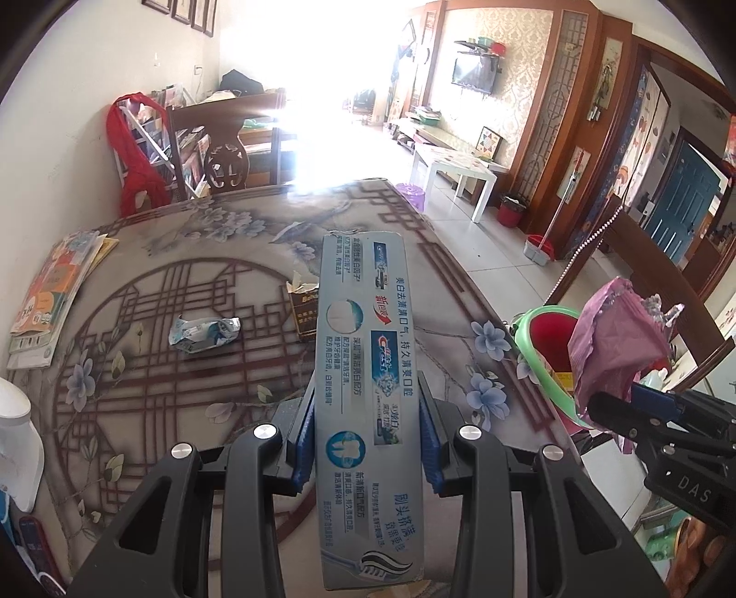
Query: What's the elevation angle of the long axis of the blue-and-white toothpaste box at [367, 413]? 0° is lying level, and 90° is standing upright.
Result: 20 degrees
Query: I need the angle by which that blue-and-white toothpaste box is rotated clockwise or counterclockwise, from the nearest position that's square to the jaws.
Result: 4 degrees CCW
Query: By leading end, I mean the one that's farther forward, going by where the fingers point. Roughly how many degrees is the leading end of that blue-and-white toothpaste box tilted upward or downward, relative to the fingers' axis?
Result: 53 degrees up
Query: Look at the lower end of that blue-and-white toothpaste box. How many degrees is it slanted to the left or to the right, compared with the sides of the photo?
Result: 3 degrees right
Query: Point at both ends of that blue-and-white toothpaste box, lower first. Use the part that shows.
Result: [378, 589] and [358, 231]
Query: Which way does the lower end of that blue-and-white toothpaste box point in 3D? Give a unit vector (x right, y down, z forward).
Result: (0.06, 0.91, -0.40)
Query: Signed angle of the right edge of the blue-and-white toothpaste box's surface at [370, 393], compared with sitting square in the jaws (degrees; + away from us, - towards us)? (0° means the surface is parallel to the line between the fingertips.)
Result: 9
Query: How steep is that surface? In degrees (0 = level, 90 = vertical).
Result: 20 degrees
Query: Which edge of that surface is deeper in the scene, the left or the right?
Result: Right
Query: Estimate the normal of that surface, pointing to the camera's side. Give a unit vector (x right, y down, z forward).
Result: (0.16, -0.40, -0.90)
